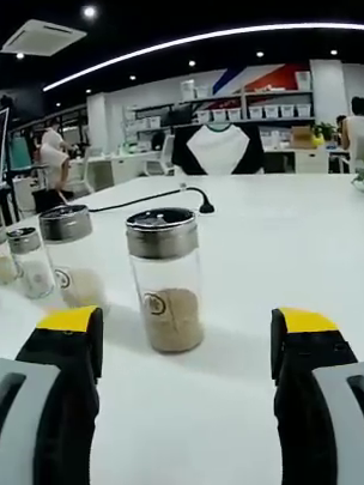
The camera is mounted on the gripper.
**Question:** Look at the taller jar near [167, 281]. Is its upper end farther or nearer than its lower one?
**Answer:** nearer

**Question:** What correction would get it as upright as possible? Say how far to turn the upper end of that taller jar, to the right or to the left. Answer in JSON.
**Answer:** {"turn": "left", "degrees": 2}

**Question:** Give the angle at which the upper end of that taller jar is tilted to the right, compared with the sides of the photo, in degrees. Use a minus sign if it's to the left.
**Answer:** -5

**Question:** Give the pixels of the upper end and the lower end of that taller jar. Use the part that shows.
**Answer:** [162, 209] and [174, 352]

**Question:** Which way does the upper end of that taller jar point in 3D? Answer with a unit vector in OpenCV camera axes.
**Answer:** x=-0.05, y=-0.93, z=-0.37

